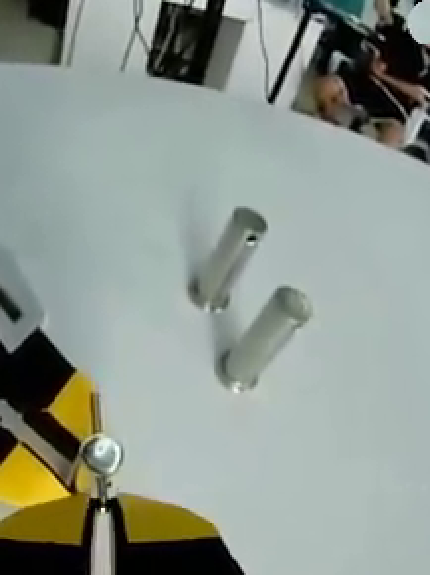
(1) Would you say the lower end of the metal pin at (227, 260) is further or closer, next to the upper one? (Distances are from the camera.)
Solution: further
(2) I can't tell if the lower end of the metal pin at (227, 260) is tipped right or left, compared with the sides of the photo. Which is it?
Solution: left
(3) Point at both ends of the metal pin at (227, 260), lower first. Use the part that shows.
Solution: (199, 308) and (254, 212)
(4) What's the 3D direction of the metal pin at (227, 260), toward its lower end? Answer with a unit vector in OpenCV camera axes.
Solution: (-0.39, 0.64, 0.67)
